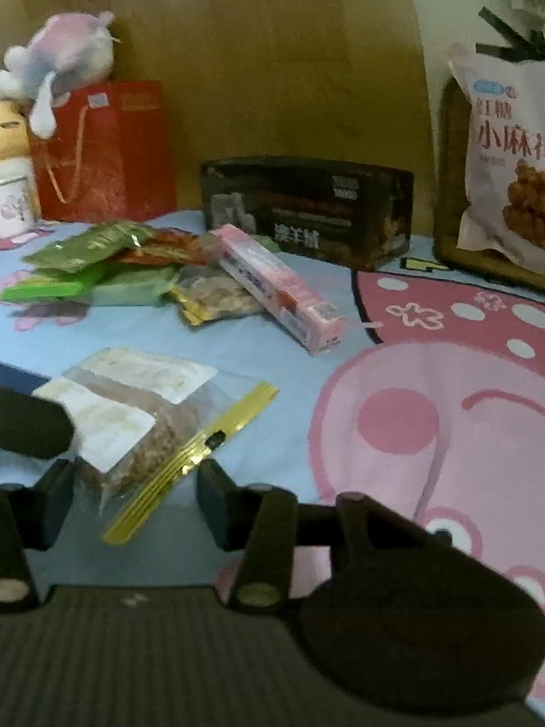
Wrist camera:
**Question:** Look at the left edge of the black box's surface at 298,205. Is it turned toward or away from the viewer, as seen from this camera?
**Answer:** away from the viewer

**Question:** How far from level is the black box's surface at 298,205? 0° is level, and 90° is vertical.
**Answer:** 83°

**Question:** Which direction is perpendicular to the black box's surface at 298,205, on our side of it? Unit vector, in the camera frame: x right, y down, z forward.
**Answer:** [-0.61, 0.33, -0.72]

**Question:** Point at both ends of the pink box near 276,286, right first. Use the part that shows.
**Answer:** 334,346 and 214,229

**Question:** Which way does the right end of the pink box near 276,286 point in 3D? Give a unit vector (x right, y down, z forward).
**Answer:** [0.54, 0.66, -0.52]

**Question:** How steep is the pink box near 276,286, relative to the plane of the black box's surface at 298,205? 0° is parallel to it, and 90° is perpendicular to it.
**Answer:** 15°

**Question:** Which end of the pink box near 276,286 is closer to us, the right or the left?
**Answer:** the right end

